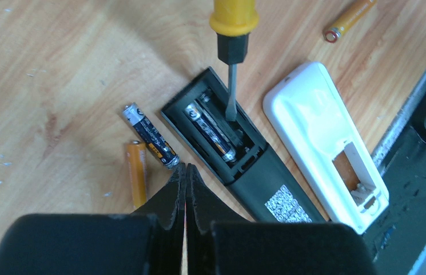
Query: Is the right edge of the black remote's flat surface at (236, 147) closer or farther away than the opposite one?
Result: farther away
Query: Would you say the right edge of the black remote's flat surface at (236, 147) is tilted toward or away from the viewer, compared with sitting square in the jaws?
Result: away from the viewer
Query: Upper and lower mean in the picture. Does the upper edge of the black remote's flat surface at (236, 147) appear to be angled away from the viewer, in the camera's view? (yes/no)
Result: no
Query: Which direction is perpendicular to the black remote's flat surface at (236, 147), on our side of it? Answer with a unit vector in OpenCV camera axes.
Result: (0.34, 0.11, -0.93)
